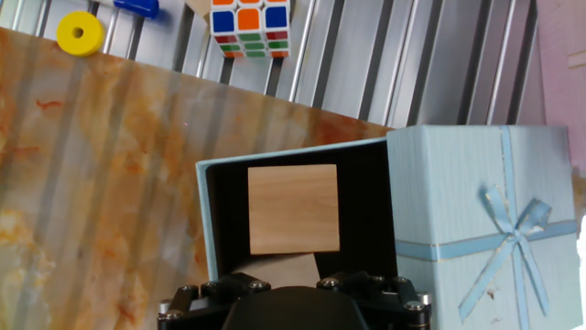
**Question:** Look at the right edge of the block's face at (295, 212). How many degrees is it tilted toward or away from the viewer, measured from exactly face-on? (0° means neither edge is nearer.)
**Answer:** Toward by 1 degree.

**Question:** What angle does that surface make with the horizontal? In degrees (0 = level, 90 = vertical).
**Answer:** 1 degree.

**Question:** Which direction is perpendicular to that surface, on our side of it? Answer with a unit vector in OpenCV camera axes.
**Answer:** x=-0.02, y=-0.03, z=-1.00

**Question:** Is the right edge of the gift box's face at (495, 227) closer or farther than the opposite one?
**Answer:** Farther.

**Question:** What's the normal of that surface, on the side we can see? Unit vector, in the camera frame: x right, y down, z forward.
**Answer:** x=0.44, y=-0.09, z=-0.89

